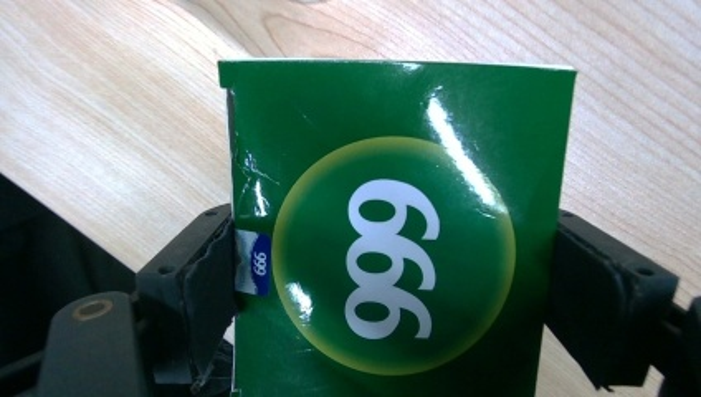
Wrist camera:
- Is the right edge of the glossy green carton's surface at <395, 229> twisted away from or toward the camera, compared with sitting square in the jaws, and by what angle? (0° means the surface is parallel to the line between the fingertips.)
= 4 degrees toward the camera.
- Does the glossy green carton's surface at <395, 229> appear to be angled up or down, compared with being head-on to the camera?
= Down.
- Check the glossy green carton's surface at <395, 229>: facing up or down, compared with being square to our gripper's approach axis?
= Up.
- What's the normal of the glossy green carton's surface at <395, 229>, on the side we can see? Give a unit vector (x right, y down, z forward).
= [-0.06, 0.16, -0.99]
